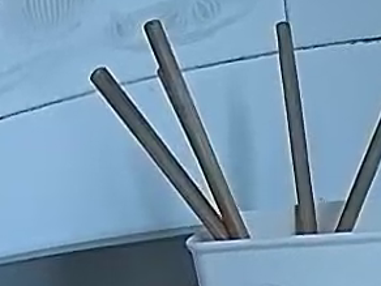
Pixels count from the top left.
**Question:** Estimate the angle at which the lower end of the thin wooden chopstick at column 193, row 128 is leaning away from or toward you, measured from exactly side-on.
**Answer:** 4° toward

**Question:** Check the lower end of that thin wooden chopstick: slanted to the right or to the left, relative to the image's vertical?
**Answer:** Right

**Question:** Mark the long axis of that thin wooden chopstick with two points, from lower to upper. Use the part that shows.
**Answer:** column 241, row 238 and column 148, row 20

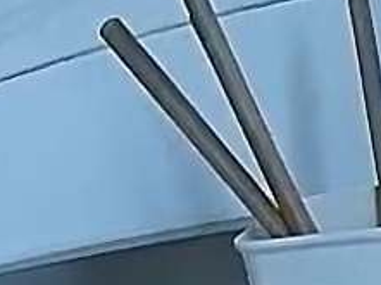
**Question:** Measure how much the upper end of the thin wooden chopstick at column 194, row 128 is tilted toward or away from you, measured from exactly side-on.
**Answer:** 13° toward

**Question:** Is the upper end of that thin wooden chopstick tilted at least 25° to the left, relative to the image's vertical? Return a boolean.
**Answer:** True

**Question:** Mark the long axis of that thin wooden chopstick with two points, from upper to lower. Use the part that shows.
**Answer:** column 105, row 21 and column 283, row 235

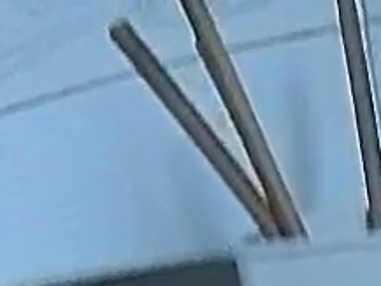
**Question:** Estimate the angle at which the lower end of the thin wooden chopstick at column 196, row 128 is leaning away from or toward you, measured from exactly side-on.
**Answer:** 8° away

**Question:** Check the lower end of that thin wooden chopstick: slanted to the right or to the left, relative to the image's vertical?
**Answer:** Right

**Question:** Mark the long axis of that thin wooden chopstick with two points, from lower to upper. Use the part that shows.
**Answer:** column 279, row 235 and column 113, row 23

